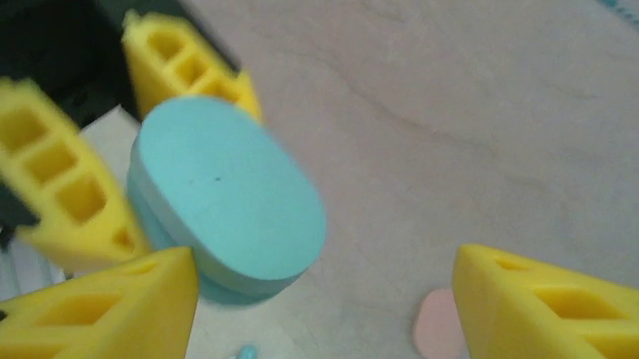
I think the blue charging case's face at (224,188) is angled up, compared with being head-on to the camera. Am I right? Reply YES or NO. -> YES
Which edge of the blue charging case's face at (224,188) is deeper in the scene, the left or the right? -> right
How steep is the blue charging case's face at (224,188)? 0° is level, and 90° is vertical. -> 27°
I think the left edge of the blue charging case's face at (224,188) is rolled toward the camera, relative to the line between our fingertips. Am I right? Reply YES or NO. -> YES
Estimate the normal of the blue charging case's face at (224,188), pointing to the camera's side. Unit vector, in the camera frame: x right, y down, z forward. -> (0.37, -0.51, -0.78)
